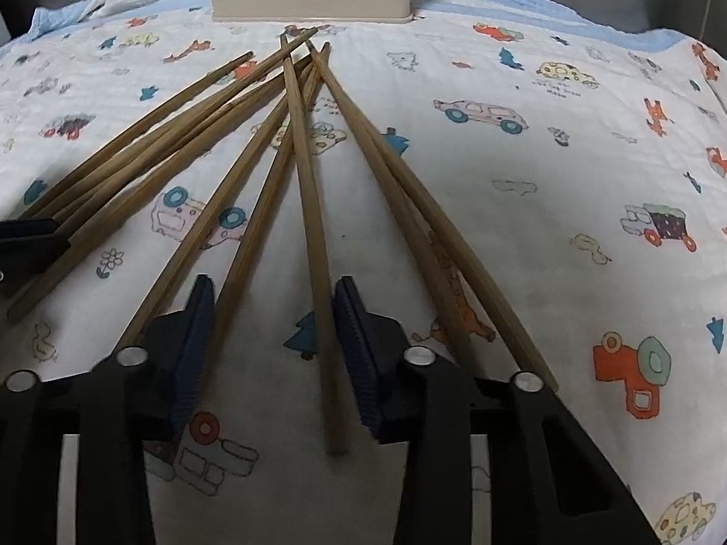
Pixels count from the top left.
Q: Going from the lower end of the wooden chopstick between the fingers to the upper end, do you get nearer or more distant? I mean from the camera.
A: More distant
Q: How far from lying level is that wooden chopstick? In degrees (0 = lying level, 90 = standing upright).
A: 2°
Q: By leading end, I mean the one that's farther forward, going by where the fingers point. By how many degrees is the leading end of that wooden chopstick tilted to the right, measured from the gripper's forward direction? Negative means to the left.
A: -2
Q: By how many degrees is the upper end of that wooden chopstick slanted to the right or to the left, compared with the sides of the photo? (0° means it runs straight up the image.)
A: 7° left
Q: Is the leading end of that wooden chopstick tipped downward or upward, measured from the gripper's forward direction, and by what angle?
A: 33° up
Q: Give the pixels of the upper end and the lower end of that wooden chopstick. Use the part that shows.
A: (289, 56) and (337, 454)
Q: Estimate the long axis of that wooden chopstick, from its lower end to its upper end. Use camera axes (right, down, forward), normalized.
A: [-0.17, -0.87, 0.47]
